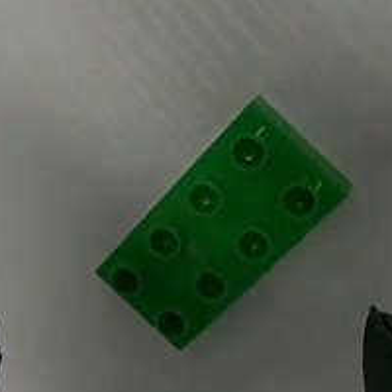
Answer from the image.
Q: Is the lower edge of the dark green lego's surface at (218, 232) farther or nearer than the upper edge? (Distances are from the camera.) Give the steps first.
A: Normal (right, down, forward): [-0.27, 0.22, -0.94]
Result: farther
